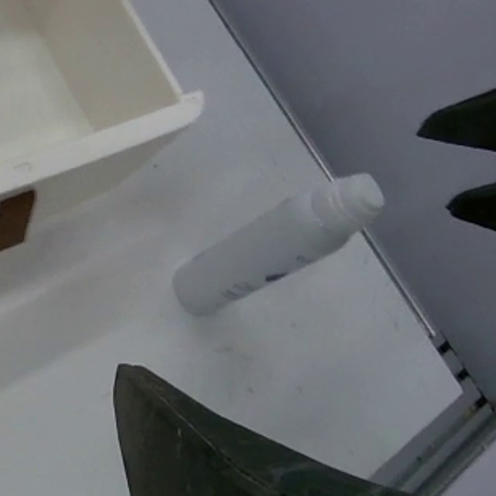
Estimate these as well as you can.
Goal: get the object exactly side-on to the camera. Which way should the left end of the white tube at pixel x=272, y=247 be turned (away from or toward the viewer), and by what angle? Turn it 36° toward the viewer.
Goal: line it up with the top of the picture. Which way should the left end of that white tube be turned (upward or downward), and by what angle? Turn it 29° up.
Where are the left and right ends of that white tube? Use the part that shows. x=179, y=300 and x=379, y=187
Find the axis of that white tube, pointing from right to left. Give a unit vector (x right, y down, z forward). [-0.68, 0.42, 0.60]
